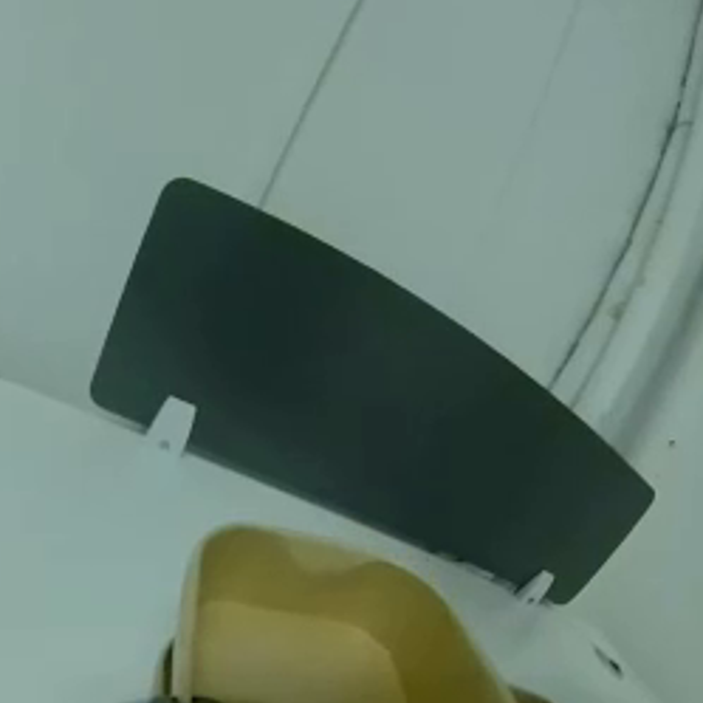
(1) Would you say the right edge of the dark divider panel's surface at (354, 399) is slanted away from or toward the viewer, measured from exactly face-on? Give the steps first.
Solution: Normal (right, down, forward): [0.31, 0.21, -0.93]
Result: Away.
